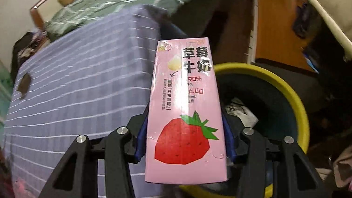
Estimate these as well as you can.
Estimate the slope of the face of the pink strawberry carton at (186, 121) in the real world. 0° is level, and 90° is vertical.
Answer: 5 degrees
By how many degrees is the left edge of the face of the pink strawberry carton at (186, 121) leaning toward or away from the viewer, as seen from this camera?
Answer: away by 3 degrees
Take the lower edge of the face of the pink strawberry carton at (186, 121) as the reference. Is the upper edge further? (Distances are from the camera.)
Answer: yes
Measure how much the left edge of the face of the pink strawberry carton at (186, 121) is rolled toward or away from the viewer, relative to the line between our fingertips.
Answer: away by 4 degrees
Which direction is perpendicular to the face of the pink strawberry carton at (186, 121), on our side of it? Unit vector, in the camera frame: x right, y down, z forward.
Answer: (-0.11, -0.43, -0.90)
